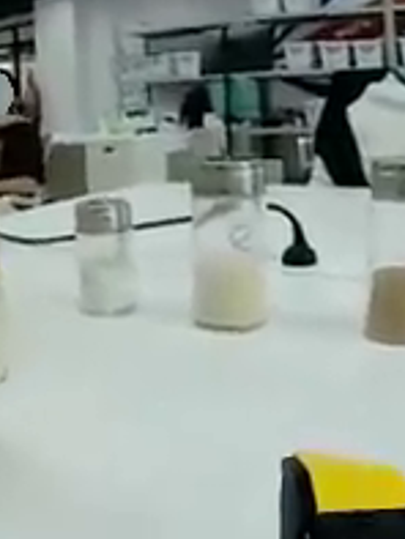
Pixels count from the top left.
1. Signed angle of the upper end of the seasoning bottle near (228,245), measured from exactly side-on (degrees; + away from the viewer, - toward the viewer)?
-13
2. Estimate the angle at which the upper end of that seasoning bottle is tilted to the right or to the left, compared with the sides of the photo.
1° left
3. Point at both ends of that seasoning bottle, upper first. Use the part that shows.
(226,160) and (228,330)
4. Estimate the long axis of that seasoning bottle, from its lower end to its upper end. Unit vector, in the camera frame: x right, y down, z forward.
x=-0.02, y=-0.96, z=-0.26
